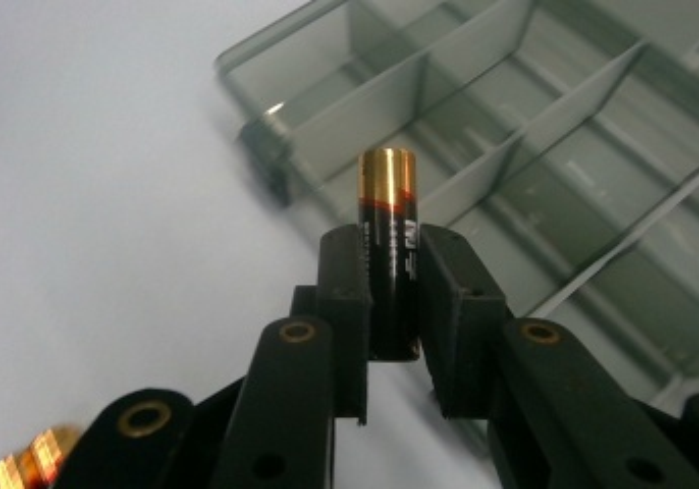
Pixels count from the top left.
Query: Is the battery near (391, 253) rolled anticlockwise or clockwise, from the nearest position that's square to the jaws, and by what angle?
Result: 2 degrees anticlockwise
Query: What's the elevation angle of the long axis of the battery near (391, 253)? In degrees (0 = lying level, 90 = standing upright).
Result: 13 degrees
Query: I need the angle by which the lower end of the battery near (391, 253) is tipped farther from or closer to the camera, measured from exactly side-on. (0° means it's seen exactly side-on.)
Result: 7 degrees closer
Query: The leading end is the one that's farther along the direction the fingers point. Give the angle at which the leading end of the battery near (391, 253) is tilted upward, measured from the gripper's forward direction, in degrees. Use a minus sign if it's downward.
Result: 64
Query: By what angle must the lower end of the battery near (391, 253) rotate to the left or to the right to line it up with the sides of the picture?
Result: turn it 2 degrees left
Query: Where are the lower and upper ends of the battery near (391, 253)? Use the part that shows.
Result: (395, 359) and (387, 148)
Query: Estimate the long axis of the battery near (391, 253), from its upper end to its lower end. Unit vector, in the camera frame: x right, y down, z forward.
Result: [0.02, 0.99, -0.14]
